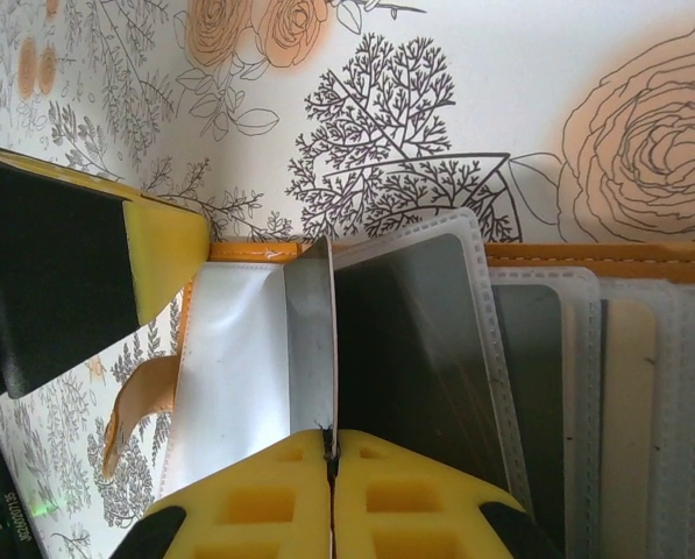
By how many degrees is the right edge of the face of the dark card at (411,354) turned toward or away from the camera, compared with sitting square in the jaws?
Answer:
Toward the camera by 43°
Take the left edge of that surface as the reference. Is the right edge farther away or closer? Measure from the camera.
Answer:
Closer
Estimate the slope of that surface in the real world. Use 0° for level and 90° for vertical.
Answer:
2°
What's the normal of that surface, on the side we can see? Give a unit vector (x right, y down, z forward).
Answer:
[-0.65, 0.00, -0.76]
